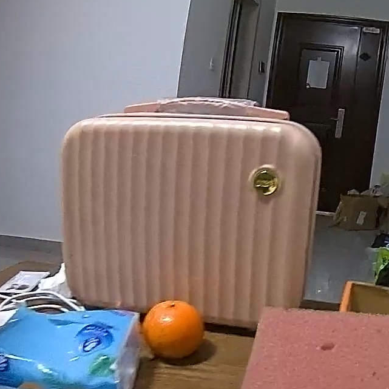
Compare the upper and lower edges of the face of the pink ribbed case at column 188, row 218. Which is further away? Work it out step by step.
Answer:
Normal (right, down, forward): [-0.32, 0.15, -0.93]
Result: lower
